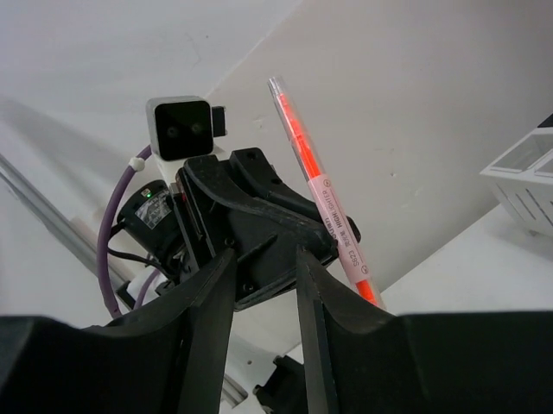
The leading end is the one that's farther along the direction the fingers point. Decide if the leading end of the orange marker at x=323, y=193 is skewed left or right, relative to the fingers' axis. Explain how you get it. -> Ends: upper x=273, y=77; lower x=374, y=310
Axis, lower to upper (right, down, forward): x=-0.38, y=-0.92, z=0.14
Fingers: x=0.00, y=-0.76, z=0.65
Result: left
